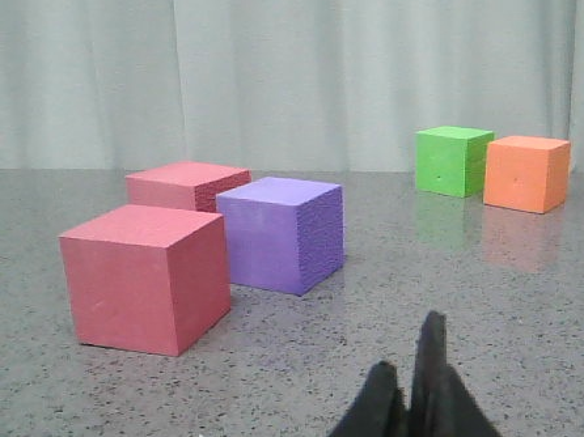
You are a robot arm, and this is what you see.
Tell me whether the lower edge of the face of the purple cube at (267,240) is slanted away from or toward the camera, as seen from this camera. Away from the camera
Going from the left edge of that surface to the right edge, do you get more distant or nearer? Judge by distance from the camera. Nearer
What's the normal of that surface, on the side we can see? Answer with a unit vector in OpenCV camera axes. [-0.51, 0.28, -0.81]
